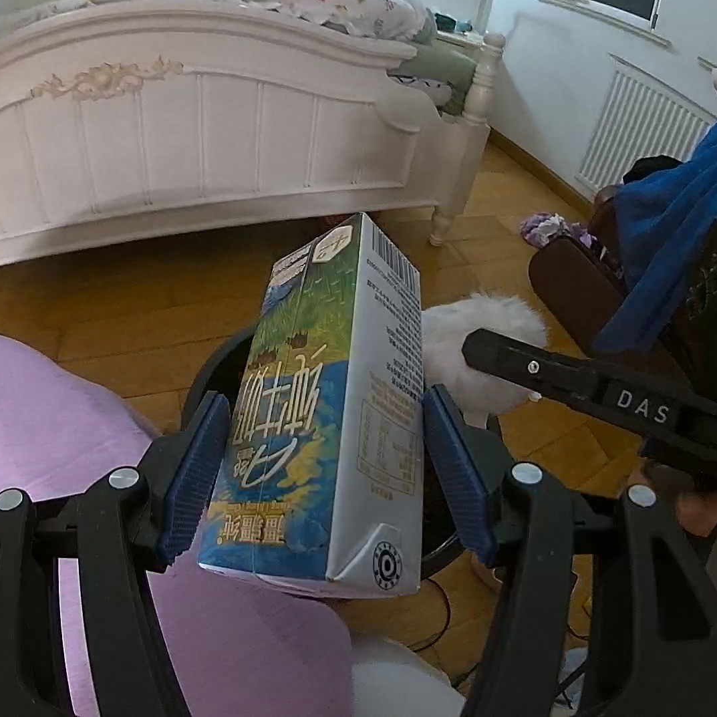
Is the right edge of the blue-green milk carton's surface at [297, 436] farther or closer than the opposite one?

closer

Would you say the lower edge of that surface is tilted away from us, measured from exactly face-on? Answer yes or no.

no

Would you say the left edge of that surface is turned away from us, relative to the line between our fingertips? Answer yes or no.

yes

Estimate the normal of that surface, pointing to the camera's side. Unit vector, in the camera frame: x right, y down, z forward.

(-0.55, -0.48, -0.68)

